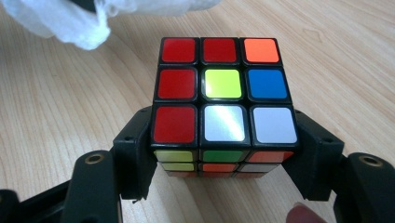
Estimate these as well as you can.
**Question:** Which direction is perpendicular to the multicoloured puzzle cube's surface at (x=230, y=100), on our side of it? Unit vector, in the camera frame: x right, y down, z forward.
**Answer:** (0.01, -0.46, -0.89)

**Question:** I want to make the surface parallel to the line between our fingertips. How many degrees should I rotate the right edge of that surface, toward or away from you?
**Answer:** 0°

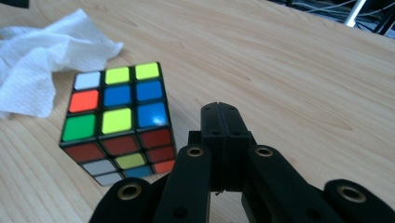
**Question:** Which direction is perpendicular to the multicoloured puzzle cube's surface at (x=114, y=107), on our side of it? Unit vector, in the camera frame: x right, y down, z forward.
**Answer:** (0.01, -0.64, -0.77)

